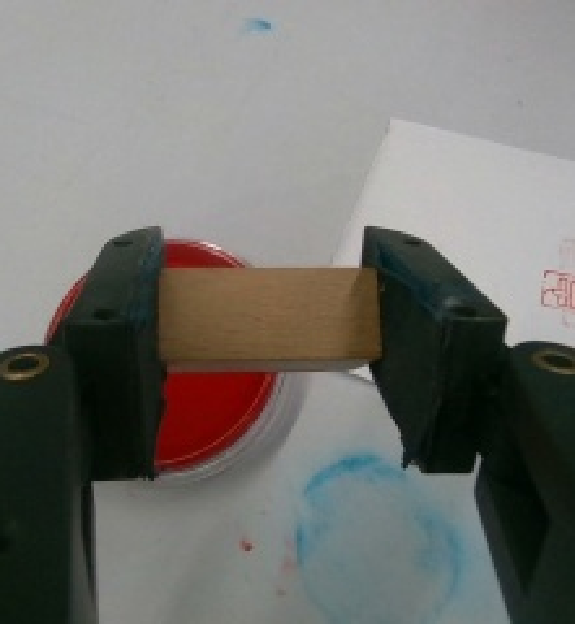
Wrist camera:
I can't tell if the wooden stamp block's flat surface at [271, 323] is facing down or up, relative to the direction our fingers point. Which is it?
Up
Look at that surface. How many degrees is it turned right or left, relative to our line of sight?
6° right
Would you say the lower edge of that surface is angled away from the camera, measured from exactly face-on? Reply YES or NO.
NO
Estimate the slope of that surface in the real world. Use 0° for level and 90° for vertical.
13°
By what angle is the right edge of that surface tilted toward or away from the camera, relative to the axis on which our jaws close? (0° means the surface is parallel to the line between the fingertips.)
2° away
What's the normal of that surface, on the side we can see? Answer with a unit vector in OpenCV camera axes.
x=0.13, y=-0.25, z=-0.96
